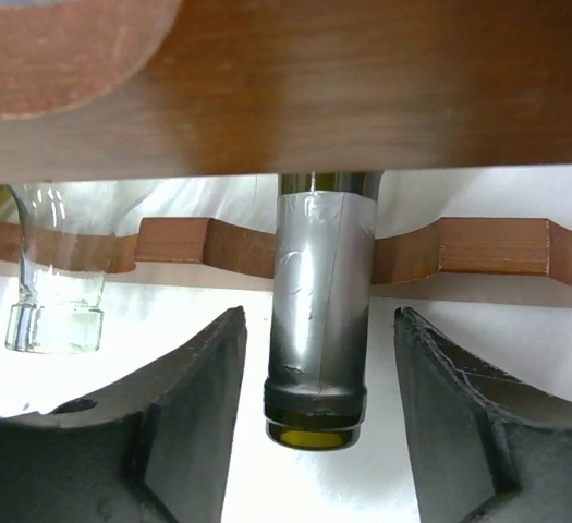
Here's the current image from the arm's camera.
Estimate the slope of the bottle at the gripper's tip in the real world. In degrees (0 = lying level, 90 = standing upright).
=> 5°
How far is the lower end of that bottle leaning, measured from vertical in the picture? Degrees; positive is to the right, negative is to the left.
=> -5
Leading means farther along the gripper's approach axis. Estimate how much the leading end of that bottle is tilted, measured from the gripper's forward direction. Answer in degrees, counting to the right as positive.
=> 6
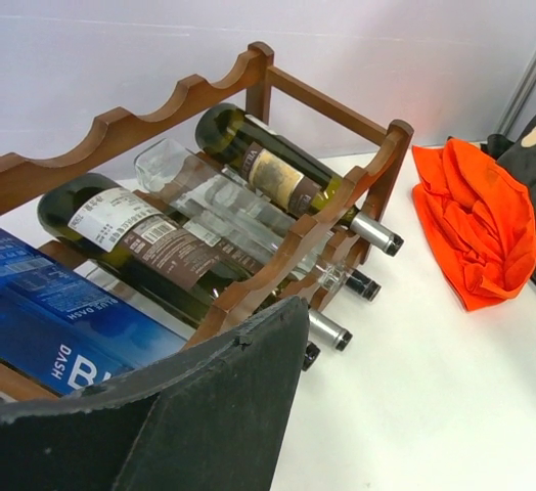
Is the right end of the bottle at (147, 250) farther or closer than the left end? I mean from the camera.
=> closer
